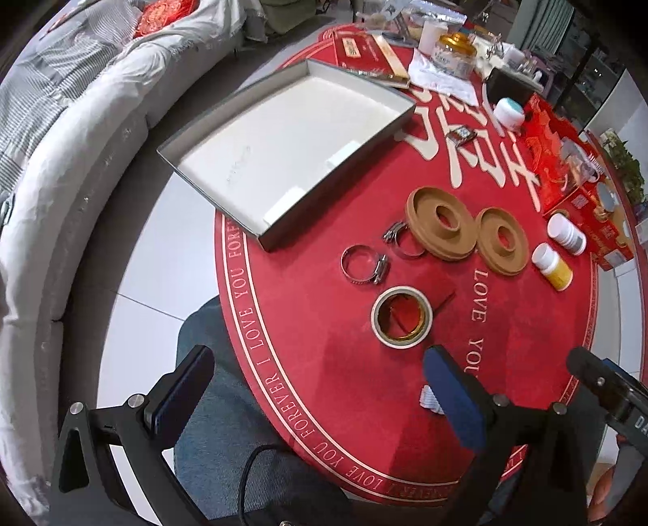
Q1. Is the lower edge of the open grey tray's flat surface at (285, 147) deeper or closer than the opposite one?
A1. closer

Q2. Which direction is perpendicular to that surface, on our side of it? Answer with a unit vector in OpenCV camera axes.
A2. [0.02, -0.34, -0.94]

